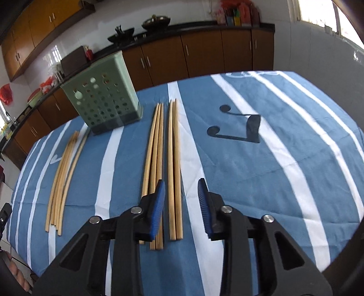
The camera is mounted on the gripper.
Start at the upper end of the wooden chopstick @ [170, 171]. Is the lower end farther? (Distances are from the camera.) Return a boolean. false
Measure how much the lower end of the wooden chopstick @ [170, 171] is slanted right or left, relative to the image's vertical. right by 1 deg
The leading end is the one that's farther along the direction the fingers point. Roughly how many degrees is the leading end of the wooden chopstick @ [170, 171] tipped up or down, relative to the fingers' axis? up by 33 deg
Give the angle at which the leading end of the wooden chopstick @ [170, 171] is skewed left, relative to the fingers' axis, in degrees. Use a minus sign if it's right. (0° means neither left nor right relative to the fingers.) 4
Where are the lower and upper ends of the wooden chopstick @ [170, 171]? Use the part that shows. [172, 240] and [170, 101]
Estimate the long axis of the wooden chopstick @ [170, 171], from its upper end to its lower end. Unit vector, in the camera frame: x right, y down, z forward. [0.06, 0.74, -0.67]
